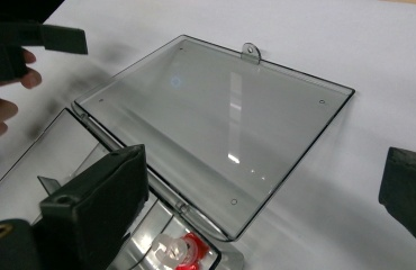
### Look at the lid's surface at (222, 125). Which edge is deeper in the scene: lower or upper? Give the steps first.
Normal (right, down, forward): [-0.45, -0.43, -0.79]
Result: the upper edge

